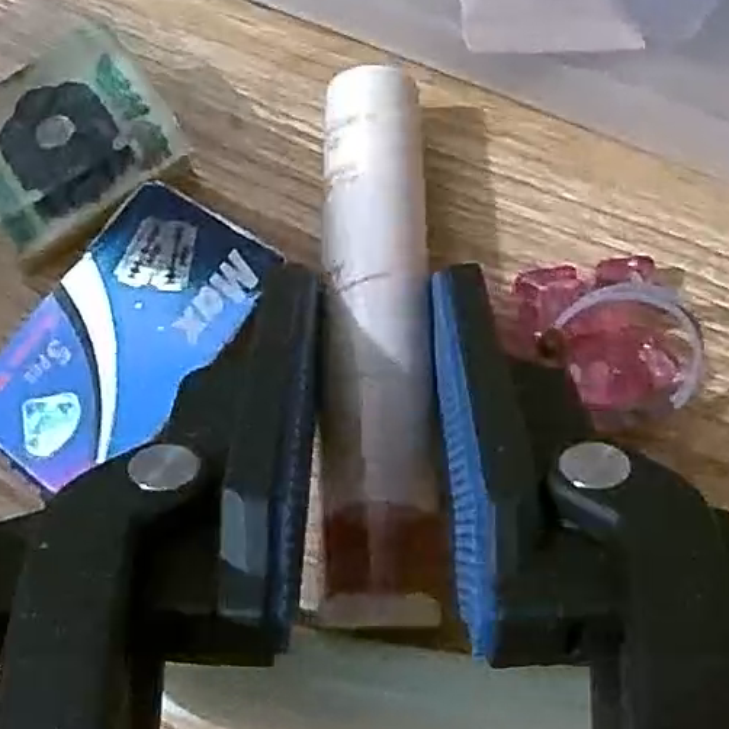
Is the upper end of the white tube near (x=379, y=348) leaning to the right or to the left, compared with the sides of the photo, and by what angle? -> left by 2°
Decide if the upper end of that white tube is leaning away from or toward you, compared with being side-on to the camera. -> away
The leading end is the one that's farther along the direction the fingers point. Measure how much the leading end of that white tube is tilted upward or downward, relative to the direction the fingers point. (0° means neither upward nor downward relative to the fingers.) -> up by 39°
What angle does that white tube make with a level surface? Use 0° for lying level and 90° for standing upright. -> 1°
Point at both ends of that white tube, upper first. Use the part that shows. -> (x=366, y=66) and (x=391, y=627)
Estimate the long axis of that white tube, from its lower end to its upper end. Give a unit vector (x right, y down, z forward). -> (-0.03, -0.95, 0.31)
